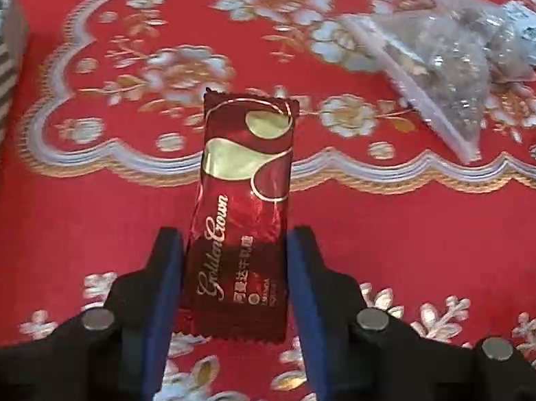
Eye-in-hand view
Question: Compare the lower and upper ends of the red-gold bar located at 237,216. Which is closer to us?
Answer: the lower end

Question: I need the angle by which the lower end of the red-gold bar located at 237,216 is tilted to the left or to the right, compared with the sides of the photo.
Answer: 6 degrees to the left

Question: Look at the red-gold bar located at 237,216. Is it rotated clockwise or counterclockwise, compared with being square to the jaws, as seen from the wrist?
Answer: clockwise

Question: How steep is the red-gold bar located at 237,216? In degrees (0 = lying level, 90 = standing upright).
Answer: 7 degrees

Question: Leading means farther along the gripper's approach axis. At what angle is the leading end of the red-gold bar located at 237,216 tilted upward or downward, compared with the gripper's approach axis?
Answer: 45 degrees upward

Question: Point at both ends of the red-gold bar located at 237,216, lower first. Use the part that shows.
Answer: 224,338 and 250,93

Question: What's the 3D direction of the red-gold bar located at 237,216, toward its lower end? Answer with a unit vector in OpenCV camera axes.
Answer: [-0.07, 0.94, -0.35]

